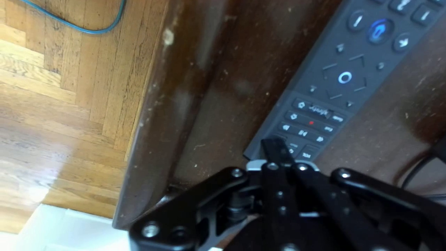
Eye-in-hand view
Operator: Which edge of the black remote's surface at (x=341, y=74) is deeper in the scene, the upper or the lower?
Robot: The lower edge.
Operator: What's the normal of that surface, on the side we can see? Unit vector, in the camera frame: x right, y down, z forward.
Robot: (-0.05, 0.60, -0.80)
